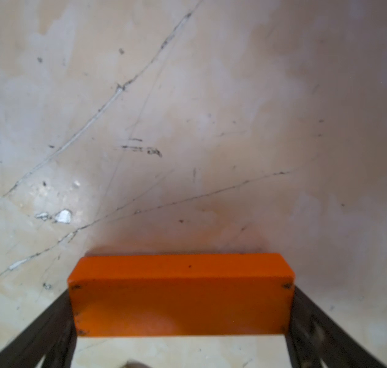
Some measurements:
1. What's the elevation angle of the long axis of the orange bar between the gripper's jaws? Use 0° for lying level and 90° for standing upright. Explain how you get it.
Ends: right (302, 312); left (65, 292)
Axis, left to right (right, down, forward): (0.99, 0.08, 0.11)
Up: (0.13, 0.25, -0.96)
Result: 3°
